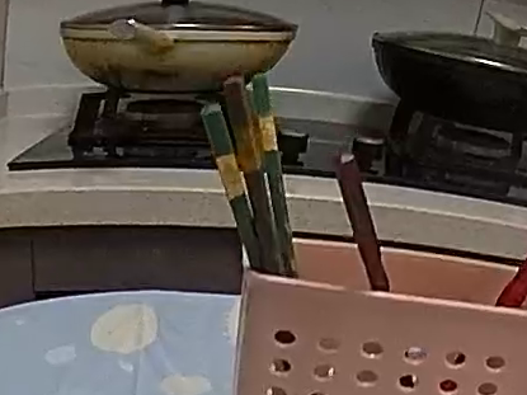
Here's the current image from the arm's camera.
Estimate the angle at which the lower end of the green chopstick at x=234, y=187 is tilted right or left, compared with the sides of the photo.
Right by 16°.

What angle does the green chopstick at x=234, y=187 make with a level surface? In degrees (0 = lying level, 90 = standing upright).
66°.

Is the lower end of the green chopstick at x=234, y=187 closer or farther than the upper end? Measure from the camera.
Farther.

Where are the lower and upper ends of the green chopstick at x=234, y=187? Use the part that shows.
x=260, y=274 and x=209, y=101

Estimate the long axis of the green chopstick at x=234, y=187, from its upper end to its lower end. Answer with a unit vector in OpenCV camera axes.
[0.24, 0.86, 0.44]

